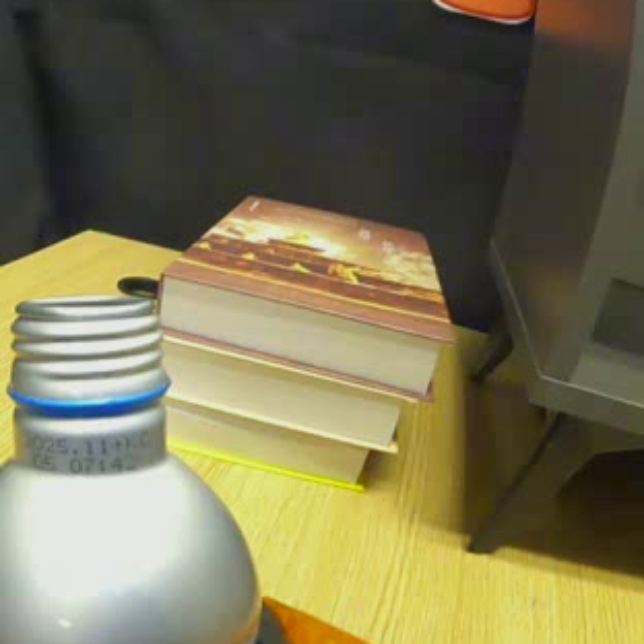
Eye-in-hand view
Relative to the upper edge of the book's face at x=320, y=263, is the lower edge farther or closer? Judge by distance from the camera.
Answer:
Closer
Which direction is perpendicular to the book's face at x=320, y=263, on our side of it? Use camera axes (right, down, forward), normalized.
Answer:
[0.22, -0.88, -0.43]
